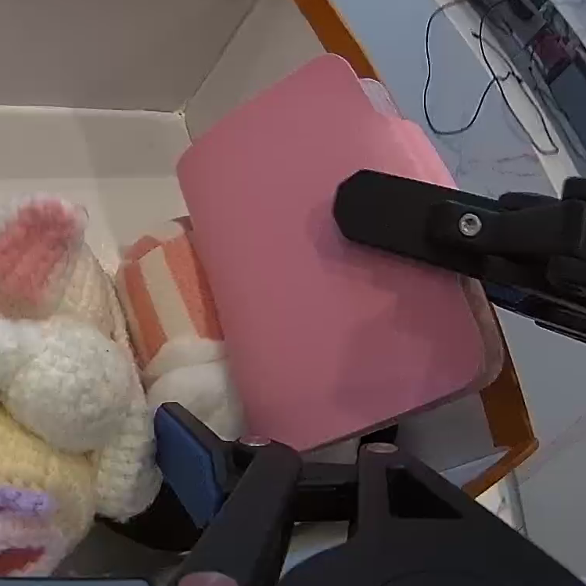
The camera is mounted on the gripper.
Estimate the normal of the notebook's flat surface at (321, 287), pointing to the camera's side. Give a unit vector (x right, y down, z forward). [-0.43, -0.17, -0.89]
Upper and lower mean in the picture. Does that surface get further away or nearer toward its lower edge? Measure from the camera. Nearer
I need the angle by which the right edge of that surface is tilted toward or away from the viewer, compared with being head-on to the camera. 23° toward the viewer
